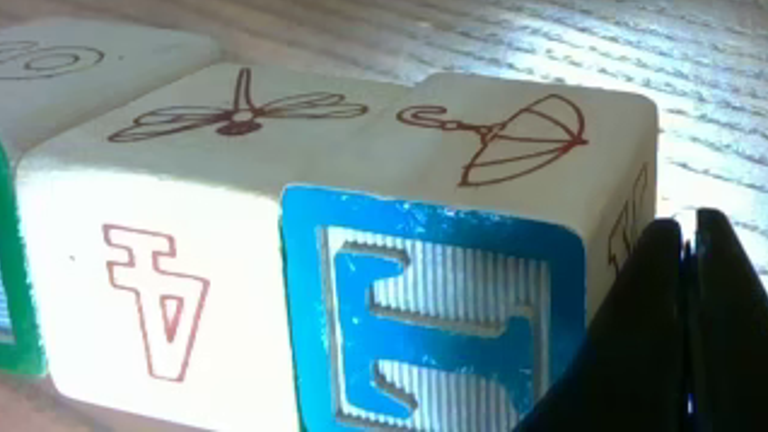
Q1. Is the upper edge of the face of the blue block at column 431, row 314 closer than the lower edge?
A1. Yes.

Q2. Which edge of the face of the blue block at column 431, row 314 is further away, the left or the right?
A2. Left.

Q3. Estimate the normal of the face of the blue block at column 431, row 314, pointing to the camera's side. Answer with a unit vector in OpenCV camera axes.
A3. x=-0.46, y=0.46, z=-0.76

